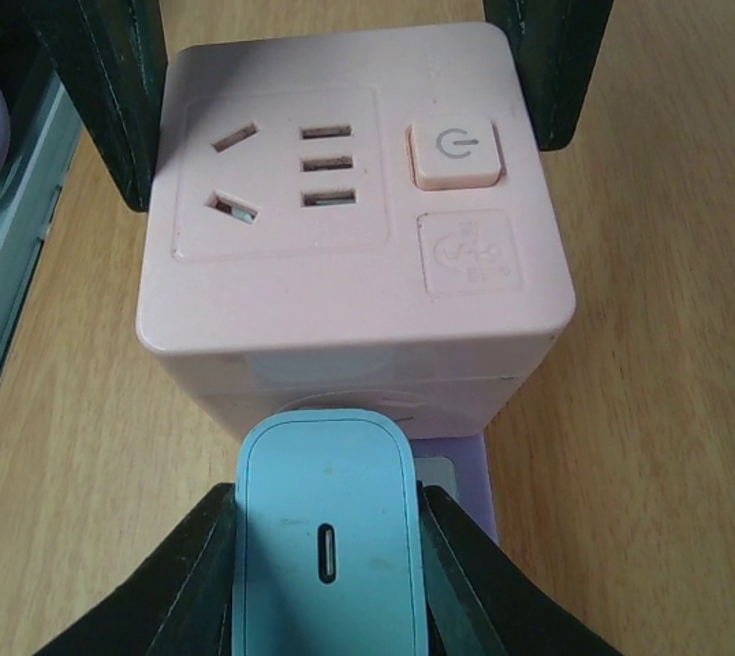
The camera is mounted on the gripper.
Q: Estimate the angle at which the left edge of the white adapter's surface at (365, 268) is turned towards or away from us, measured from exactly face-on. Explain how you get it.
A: Normal (right, down, forward): (0.01, -0.40, -0.92)
Result: 1 degree towards.
